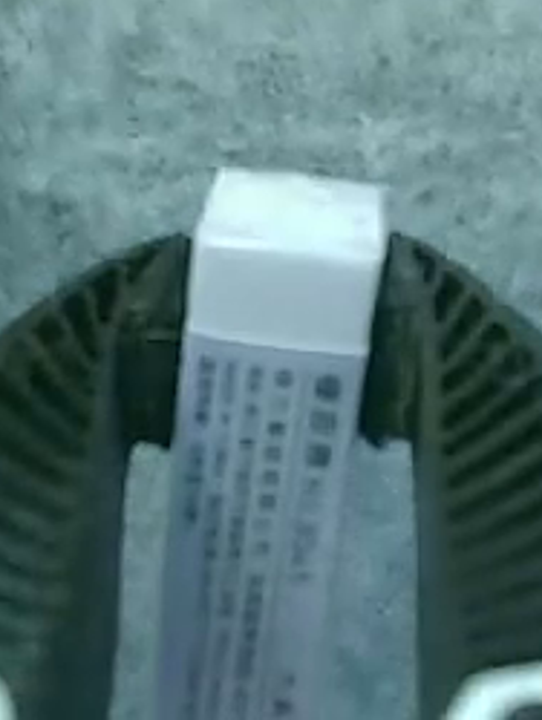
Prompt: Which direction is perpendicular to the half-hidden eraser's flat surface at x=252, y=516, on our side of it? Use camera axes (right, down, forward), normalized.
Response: [-0.03, 0.45, -0.89]

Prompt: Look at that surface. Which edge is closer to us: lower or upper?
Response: upper

